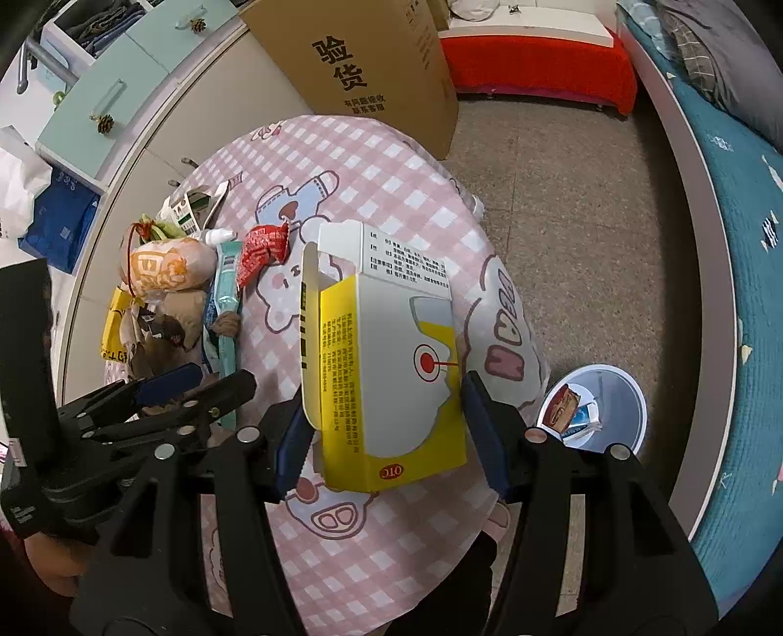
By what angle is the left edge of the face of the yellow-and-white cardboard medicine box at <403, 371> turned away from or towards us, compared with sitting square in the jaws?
39 degrees towards.
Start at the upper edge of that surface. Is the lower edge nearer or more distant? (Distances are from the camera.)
Nearer.
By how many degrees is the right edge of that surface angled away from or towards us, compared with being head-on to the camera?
41 degrees away.
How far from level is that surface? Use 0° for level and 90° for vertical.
60 degrees.
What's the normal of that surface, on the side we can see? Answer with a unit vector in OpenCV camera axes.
[0.63, -0.24, -0.74]
